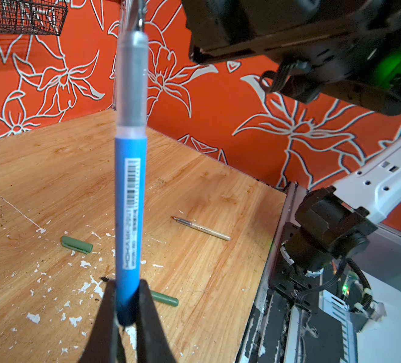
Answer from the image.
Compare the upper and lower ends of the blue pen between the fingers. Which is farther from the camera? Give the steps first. Ends: upper <135, 0>; lower <127, 326>
Axis, lower to upper (right, down, forward): [0.11, -0.96, -0.25]
Result: the lower end
